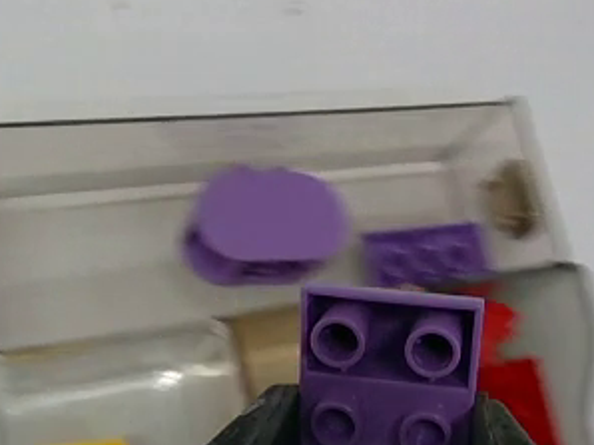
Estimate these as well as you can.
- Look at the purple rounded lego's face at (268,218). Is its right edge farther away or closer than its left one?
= Farther away.
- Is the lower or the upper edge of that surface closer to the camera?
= Lower.
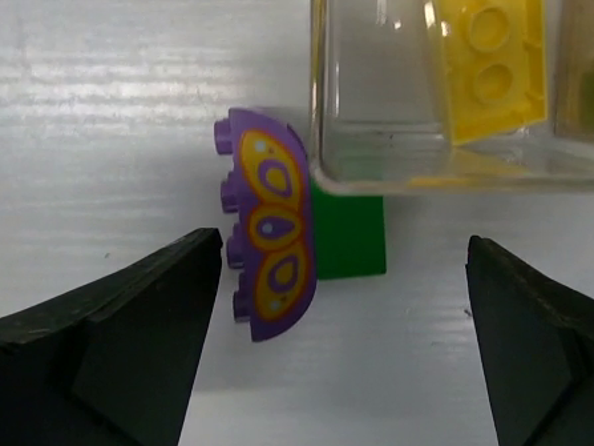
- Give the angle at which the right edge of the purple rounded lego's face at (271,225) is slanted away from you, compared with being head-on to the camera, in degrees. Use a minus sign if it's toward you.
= -3
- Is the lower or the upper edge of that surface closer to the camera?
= Upper.
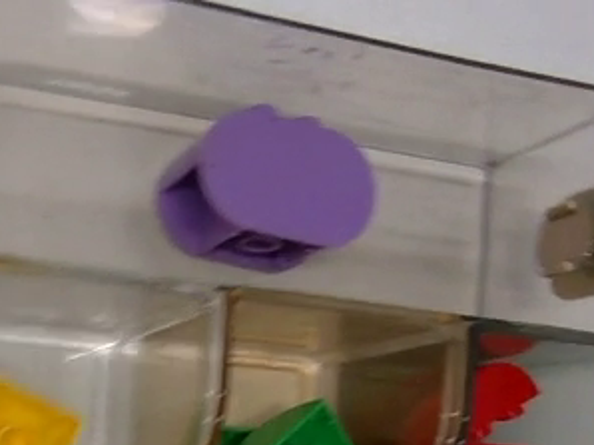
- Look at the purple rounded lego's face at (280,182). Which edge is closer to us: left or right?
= Left.
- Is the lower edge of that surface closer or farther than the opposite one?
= Closer.
